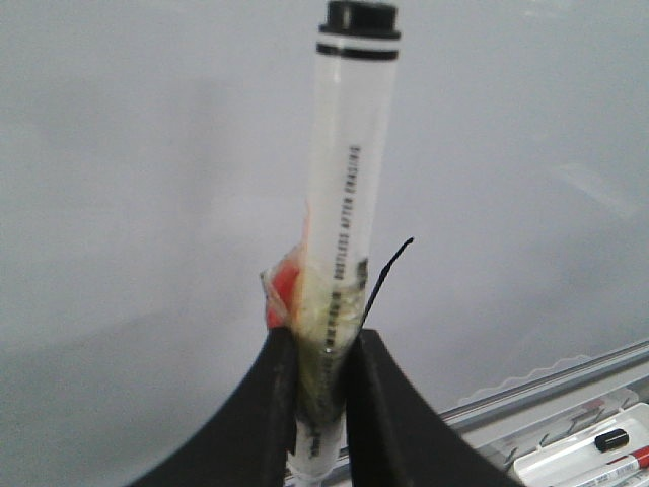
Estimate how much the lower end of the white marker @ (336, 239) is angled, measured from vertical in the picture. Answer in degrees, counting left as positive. 7
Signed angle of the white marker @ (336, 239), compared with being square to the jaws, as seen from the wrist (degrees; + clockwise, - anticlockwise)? 3
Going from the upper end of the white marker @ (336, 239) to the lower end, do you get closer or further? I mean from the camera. further
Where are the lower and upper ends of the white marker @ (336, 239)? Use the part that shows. (309, 485) and (364, 1)
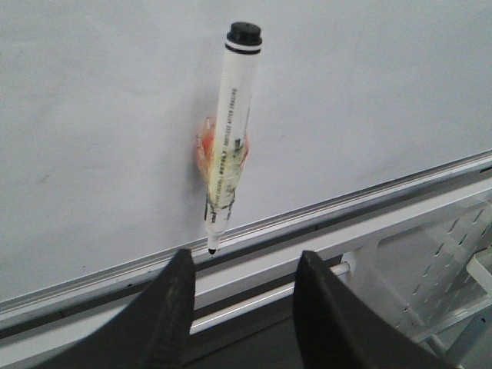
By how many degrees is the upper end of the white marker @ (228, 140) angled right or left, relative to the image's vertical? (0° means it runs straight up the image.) right by 8°
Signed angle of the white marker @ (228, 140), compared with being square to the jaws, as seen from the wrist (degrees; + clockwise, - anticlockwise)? 6
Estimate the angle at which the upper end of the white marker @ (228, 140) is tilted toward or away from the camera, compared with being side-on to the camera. toward by 33°
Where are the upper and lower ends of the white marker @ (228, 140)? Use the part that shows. (245, 22) and (212, 253)
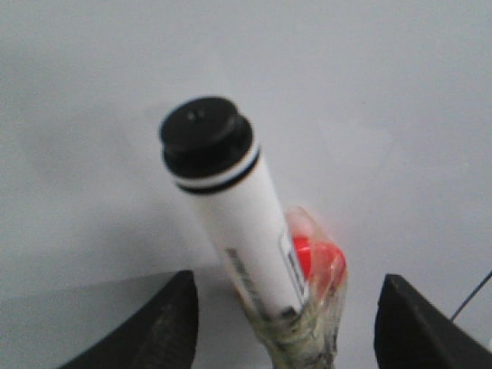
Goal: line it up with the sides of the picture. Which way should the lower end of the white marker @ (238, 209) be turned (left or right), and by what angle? turn it left by 24°
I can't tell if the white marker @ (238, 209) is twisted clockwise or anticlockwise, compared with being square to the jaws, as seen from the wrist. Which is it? anticlockwise
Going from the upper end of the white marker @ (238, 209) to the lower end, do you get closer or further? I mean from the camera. further
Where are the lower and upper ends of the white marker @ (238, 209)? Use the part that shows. (287, 319) and (190, 101)
